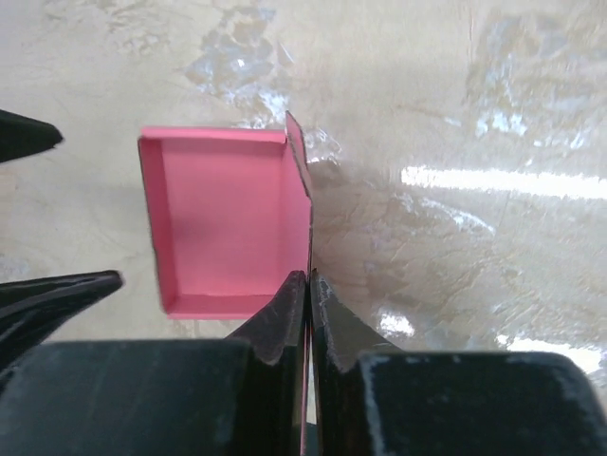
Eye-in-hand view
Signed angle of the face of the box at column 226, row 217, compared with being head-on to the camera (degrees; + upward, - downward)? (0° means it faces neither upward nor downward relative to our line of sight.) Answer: -24
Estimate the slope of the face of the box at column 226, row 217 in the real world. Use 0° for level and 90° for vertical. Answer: 35 deg
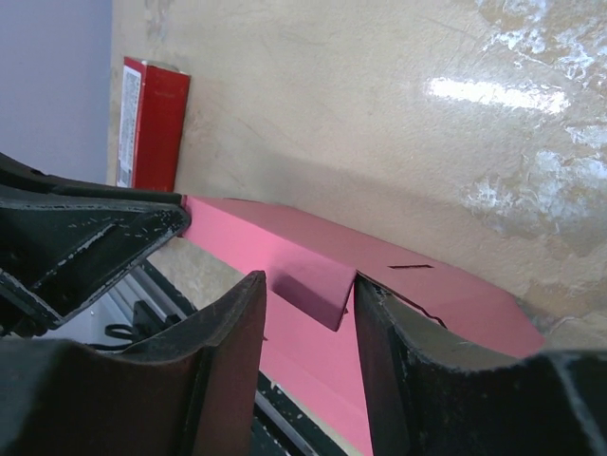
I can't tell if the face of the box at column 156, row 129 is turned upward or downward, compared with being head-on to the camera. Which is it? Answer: down
